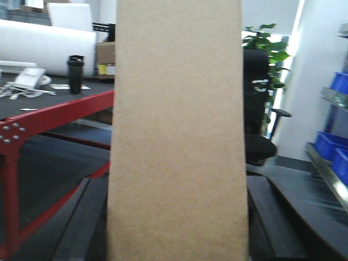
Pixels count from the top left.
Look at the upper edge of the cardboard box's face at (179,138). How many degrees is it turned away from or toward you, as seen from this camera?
Away by 3°
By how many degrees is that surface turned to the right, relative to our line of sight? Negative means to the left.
2
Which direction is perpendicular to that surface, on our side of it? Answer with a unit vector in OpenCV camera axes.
x=0.02, y=-0.08, z=-1.00
